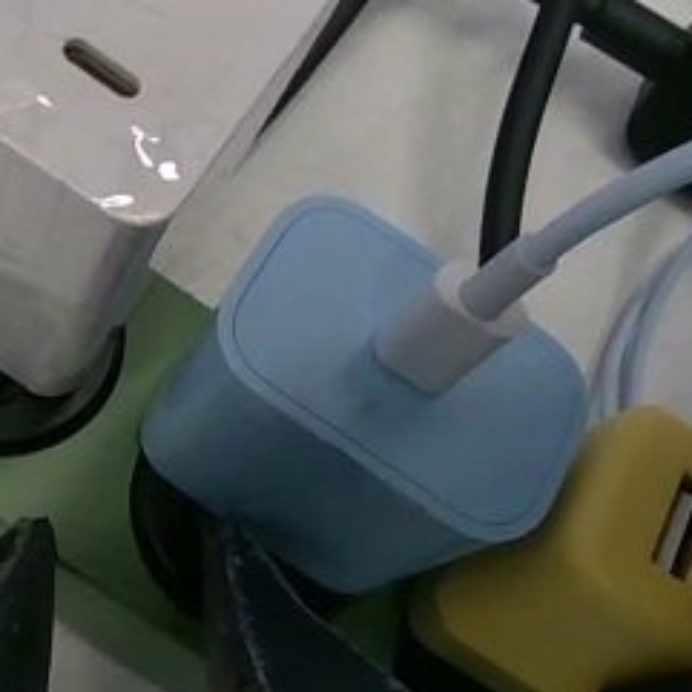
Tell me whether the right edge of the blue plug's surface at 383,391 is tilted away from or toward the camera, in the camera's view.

away

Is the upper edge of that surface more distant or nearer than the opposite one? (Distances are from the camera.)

more distant

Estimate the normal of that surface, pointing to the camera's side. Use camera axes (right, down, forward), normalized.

x=0.33, y=-0.29, z=-0.90

